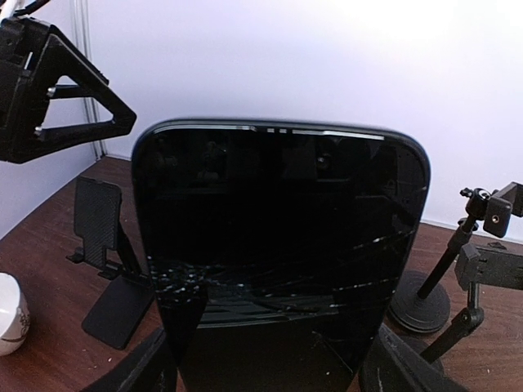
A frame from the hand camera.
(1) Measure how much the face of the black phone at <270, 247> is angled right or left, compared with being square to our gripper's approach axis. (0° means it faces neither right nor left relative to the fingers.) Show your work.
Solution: Normal (right, down, forward): (-0.01, 0.37, -0.93)
Fingers: (0.02, -0.41, 0.91)
Result: 0°
